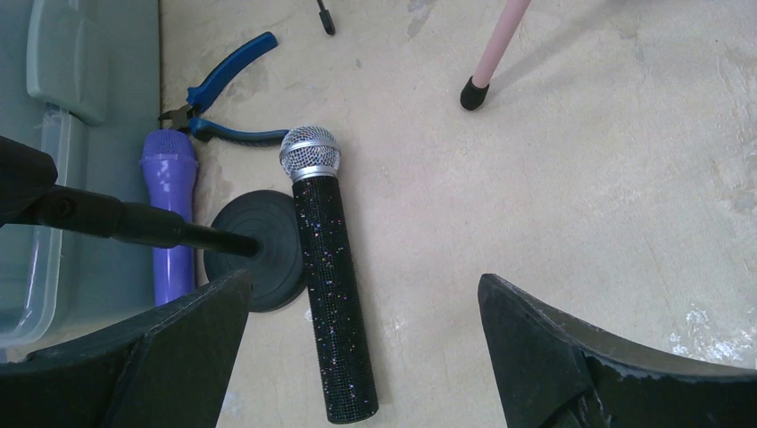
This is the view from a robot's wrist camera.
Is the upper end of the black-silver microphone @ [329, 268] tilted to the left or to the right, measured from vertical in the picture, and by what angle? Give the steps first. Ends: upper [304, 126]; lower [356, 421]
Result: left by 10°
